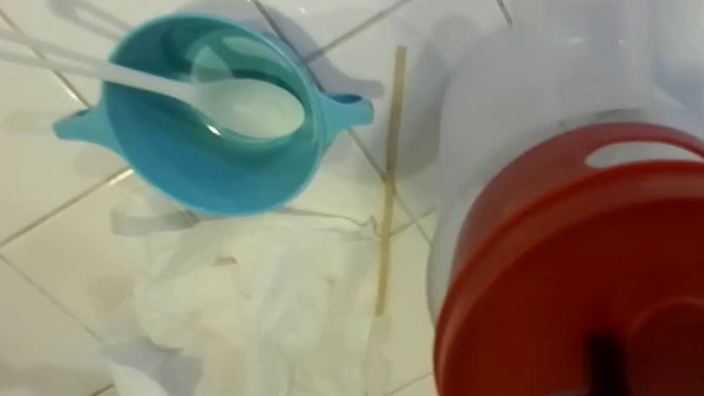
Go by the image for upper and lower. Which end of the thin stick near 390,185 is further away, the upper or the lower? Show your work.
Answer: Ends: upper 400,45; lower 380,316
Axis, lower to upper (right, down, forward): [0.06, -0.91, -0.40]
Result: lower
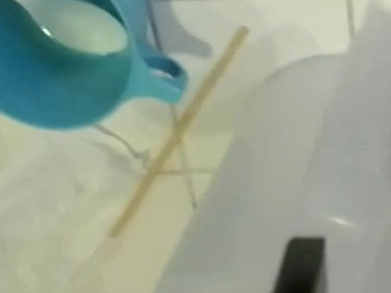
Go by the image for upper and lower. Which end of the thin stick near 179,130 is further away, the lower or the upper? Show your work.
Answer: Ends: upper 245,26; lower 112,237
Axis, lower to upper (right, down, forward): [0.44, -0.69, -0.57]
Result: lower
